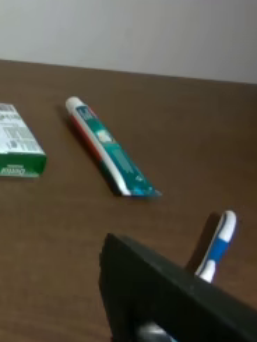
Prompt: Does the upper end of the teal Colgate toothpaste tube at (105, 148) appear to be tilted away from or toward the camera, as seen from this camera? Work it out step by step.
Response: Ends: upper (69, 98); lower (143, 202)
Axis, lower to upper (right, down, forward): x=-0.41, y=-0.67, z=0.61
Result: away

